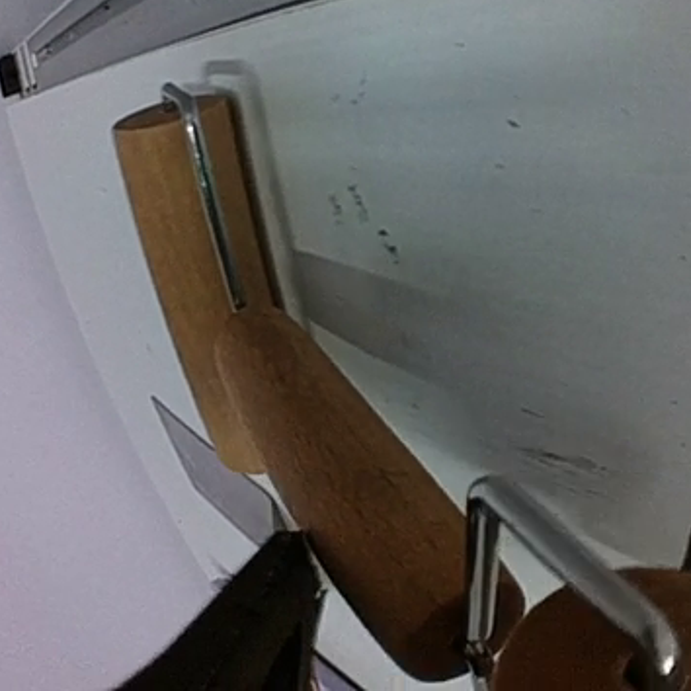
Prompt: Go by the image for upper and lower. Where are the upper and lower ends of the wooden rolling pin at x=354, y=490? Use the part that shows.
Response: x=248, y=307 and x=475, y=664

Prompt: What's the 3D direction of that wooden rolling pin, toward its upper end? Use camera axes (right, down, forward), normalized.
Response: [-0.37, -0.50, 0.79]

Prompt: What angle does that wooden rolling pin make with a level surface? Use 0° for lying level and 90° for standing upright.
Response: 18°.

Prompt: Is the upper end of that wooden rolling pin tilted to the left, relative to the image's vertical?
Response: Yes.

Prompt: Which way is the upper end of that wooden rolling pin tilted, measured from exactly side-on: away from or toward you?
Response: Away from me.

